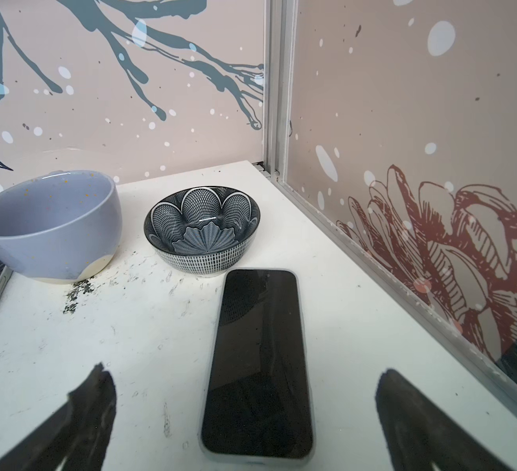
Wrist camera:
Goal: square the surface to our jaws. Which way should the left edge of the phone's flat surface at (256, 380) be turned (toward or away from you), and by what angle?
turn it toward me by 2 deg
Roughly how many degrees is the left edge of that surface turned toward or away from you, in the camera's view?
0 deg
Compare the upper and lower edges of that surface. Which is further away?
upper
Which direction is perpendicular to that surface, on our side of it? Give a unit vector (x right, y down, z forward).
x=0.00, y=-0.78, z=-0.62
